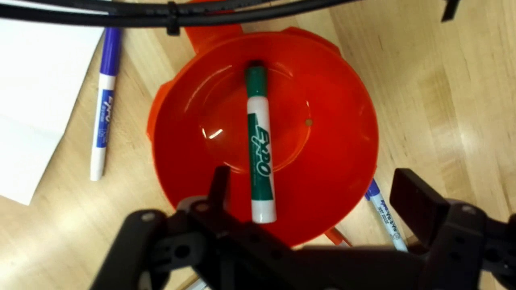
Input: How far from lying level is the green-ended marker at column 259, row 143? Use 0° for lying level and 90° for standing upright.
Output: 22°
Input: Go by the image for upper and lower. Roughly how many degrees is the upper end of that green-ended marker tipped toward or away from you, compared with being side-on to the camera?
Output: away by 5°
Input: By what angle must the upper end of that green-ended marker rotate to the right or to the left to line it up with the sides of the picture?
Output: turn it right by 4°
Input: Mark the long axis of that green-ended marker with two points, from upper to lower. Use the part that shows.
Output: column 254, row 64 and column 265, row 223
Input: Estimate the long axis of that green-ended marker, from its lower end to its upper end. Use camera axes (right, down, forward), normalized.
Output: [-0.07, -0.99, 0.07]
